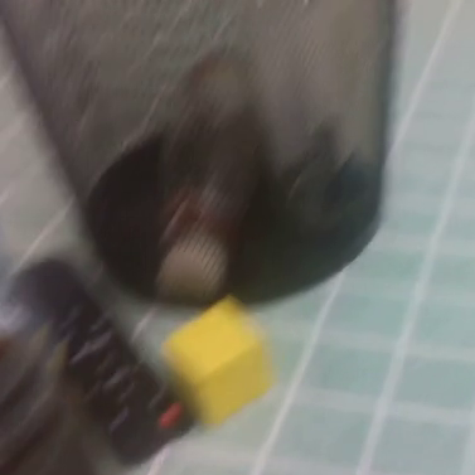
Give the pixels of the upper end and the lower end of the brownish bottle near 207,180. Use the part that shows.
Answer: 227,52 and 187,301
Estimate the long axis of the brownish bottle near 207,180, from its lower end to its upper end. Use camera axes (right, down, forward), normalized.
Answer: (0.16, -0.74, -0.65)
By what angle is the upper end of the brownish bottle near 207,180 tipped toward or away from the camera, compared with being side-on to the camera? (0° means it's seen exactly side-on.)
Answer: toward the camera by 38°
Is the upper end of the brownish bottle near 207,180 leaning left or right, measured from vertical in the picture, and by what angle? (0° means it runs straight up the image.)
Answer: right by 9°
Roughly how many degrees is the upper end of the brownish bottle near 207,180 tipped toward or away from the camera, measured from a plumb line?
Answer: toward the camera by 5°
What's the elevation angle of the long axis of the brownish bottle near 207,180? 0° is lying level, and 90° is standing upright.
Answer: 71°
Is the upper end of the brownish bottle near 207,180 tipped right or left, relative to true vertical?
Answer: right
